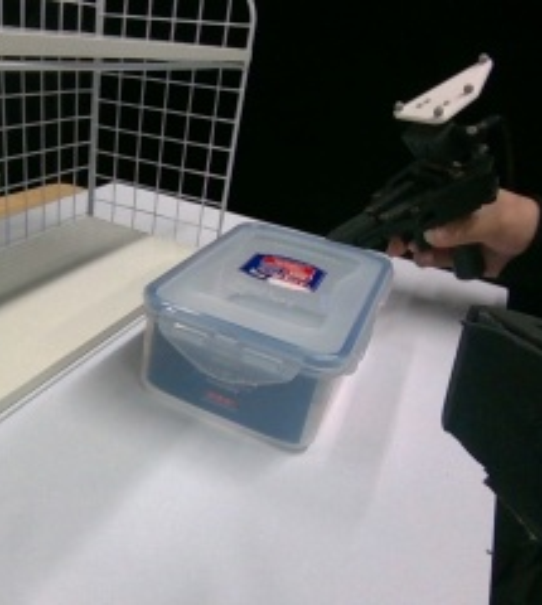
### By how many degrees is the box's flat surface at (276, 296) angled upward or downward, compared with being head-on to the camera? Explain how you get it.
Normal (right, down, forward): (0.21, -0.88, -0.43)
Result: 65° upward.

